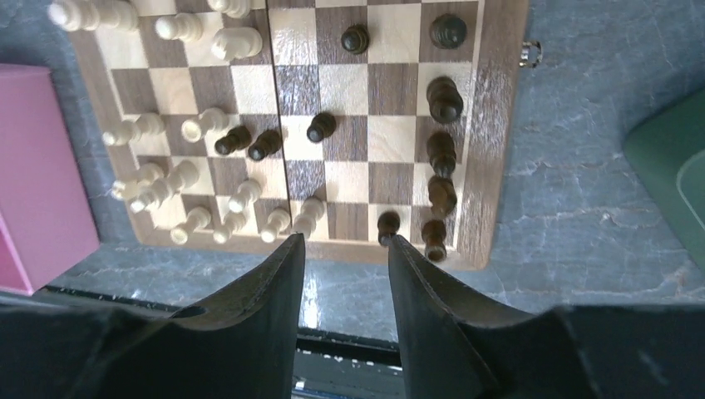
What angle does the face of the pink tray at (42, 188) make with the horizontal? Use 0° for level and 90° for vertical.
89°

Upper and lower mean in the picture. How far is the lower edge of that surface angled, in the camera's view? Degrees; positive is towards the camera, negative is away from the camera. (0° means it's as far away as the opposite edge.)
-8

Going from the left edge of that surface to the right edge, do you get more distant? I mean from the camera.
yes

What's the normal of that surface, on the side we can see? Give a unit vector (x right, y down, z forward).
[0.99, 0.11, -0.11]

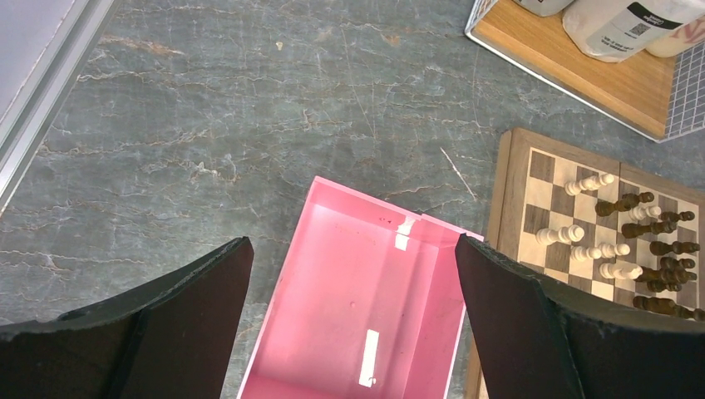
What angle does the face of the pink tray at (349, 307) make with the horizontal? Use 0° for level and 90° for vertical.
1°

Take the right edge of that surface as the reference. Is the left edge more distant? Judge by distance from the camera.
no

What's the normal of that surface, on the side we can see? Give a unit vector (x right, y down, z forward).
[0.23, -0.19, -0.96]

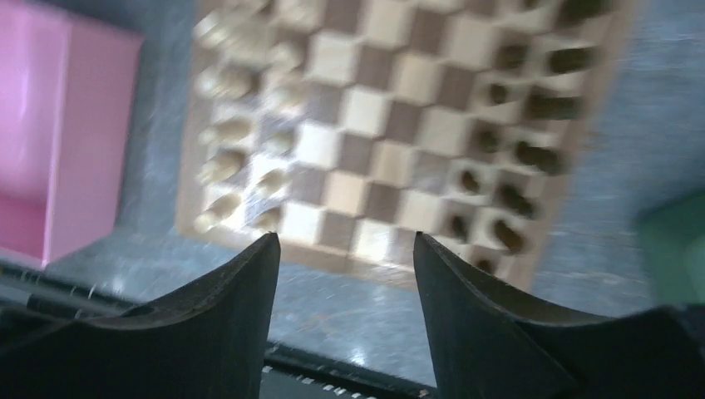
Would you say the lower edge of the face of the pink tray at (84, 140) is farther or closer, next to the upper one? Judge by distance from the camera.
farther

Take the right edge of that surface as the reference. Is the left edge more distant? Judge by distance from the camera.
no

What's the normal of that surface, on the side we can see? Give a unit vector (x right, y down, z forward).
[0.95, 0.30, 0.05]

